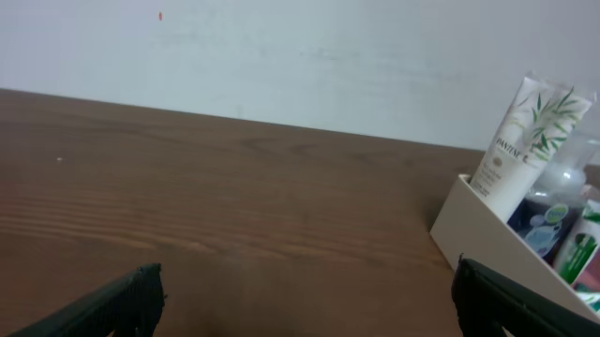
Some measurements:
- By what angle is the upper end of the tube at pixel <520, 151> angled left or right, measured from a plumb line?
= 2° right.
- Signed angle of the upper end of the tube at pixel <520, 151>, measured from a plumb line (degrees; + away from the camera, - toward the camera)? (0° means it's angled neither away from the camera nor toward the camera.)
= 5
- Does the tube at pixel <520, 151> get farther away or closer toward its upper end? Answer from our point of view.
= Closer.
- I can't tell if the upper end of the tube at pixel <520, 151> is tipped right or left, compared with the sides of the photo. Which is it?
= Right.
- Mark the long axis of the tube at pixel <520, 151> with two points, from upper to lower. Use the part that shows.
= <566, 82> and <481, 210>
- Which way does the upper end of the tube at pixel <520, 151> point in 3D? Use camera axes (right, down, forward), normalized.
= [0.24, -0.85, -0.47]
